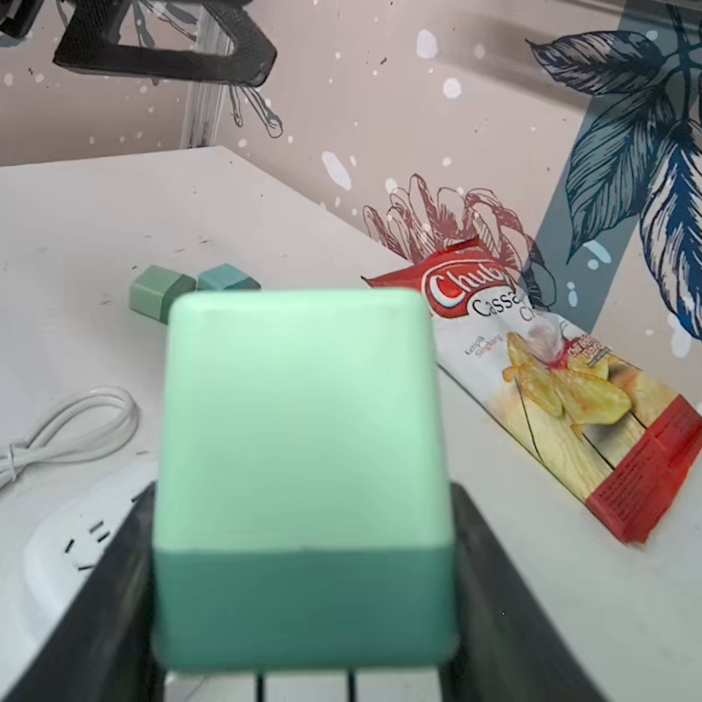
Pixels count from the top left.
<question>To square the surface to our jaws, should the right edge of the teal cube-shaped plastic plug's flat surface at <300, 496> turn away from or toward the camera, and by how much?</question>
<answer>turn it toward the camera by 1 deg</answer>
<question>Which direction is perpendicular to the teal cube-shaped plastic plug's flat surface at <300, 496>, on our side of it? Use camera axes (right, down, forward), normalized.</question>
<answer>(0.11, 0.03, -0.99)</answer>
